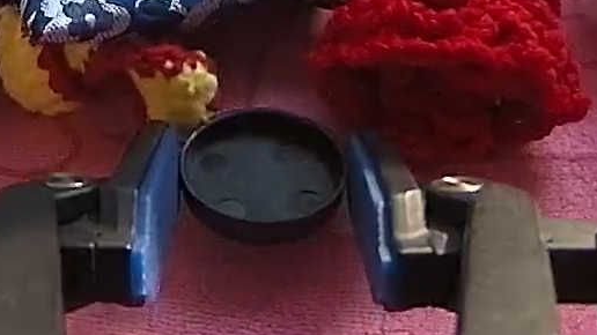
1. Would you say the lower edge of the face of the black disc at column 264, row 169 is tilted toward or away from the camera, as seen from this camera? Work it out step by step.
Normal (right, down, forward): x=0.11, y=-0.67, z=-0.73
Result: toward the camera
